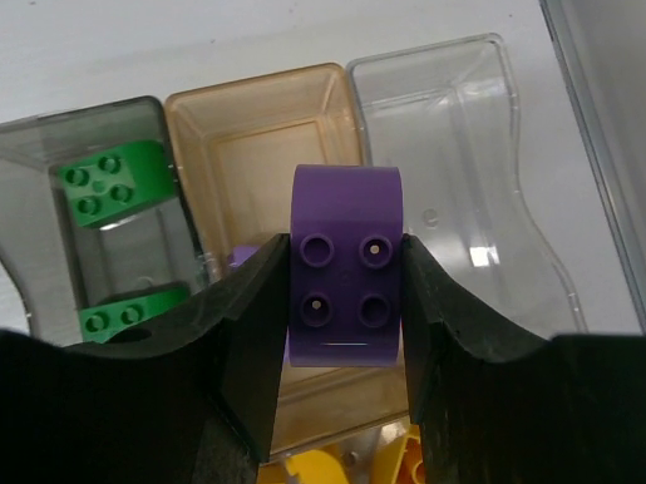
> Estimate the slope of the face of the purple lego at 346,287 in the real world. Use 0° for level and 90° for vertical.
11 degrees
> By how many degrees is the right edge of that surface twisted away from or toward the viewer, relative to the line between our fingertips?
Away by 3 degrees
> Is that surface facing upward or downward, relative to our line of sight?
Down
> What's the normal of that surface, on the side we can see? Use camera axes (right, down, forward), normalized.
(-0.03, 0.14, -0.99)
